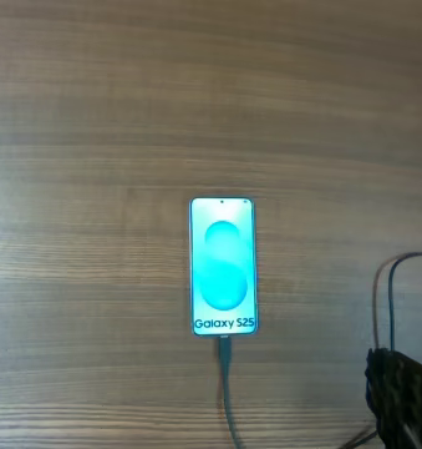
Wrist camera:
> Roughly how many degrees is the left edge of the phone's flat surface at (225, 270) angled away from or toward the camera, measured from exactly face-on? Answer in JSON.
{"direction": "toward", "degrees": 12}
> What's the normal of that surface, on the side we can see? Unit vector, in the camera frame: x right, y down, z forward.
(0.18, -0.12, -0.98)
